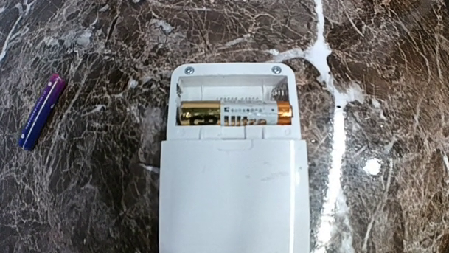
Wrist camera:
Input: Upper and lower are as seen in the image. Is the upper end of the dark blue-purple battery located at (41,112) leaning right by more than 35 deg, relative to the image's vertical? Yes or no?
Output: no
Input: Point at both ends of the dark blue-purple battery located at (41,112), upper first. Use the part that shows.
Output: (60,76) and (24,149)
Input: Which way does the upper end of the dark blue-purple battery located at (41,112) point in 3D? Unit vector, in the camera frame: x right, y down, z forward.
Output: x=0.41, y=-0.87, z=0.25
